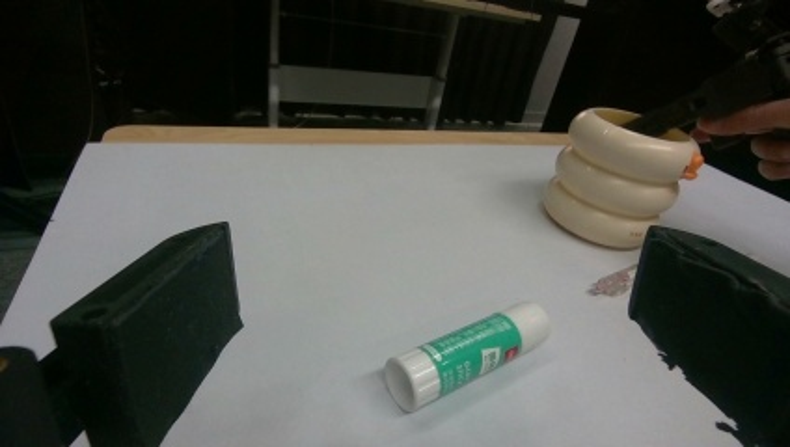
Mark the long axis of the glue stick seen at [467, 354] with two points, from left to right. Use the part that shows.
[389, 391] and [546, 315]

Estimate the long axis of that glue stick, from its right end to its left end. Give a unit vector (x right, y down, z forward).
x=-0.83, y=0.18, z=-0.53

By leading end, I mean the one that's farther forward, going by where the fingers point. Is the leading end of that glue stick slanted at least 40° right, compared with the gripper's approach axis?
yes

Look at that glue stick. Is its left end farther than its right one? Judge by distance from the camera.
no

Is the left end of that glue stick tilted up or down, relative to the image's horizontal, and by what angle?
down by 26°

